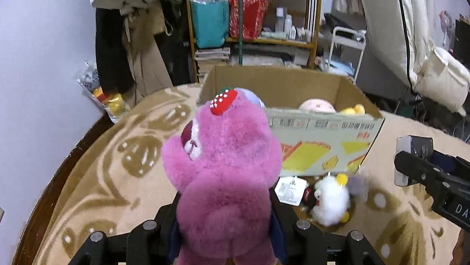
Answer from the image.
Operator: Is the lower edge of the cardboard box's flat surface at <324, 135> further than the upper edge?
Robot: Yes.
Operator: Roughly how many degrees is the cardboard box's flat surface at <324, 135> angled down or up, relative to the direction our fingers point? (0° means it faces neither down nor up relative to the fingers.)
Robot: Down by 27 degrees.
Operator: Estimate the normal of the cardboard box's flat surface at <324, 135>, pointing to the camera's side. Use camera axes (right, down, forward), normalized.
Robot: (0.00, 0.63, -0.77)
